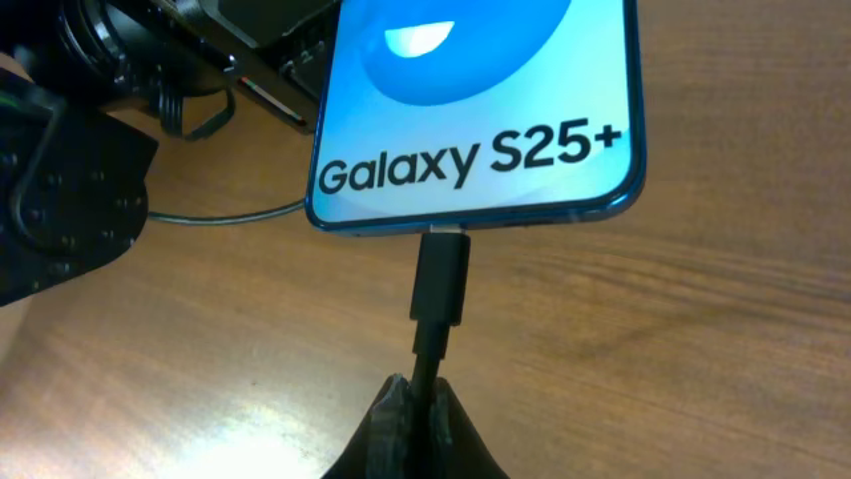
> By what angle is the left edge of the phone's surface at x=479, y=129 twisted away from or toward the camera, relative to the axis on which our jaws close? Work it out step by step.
Normal (right, down, forward): (-0.42, -0.25, -0.87)
Line between the fingertips: (1.00, 0.01, 0.00)
Result: Away by 25°.
